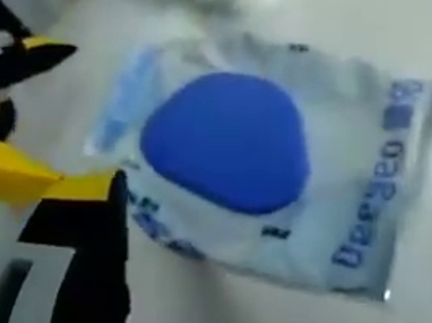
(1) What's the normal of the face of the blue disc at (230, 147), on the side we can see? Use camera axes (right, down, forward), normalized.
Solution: (-0.52, -0.33, -0.79)
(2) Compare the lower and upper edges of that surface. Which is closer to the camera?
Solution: The lower edge
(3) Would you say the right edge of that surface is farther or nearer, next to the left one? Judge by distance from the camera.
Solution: Nearer
